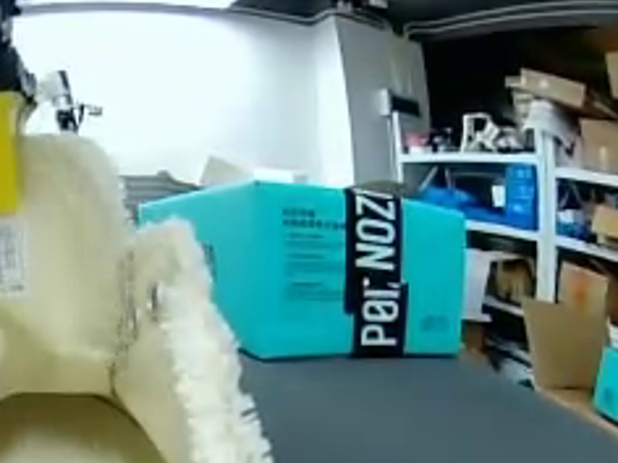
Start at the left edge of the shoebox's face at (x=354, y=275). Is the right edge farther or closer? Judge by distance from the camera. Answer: farther
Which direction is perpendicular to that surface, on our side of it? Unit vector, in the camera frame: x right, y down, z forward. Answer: (0.51, 0.02, -0.86)
